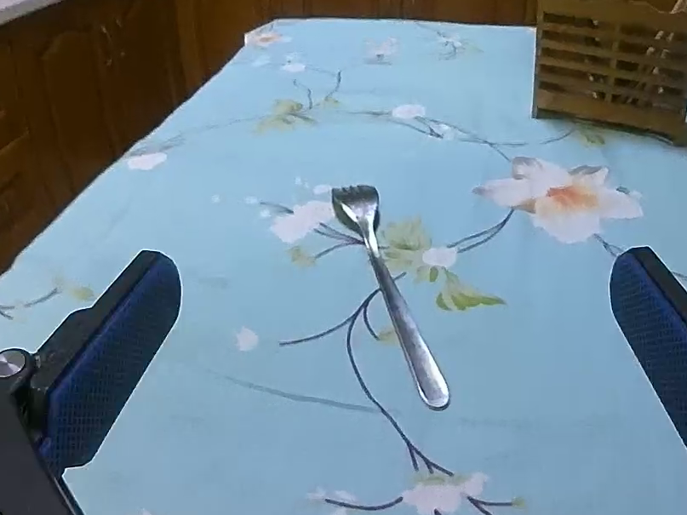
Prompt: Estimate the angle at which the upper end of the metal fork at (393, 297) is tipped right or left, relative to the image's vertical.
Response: Left by 22°

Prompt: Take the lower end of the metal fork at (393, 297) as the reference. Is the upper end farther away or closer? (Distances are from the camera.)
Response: Farther away

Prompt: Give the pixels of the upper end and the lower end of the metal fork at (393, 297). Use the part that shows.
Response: (348, 183) and (440, 409)

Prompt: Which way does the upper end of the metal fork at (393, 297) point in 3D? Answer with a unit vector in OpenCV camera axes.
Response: [-0.19, -0.63, 0.76]

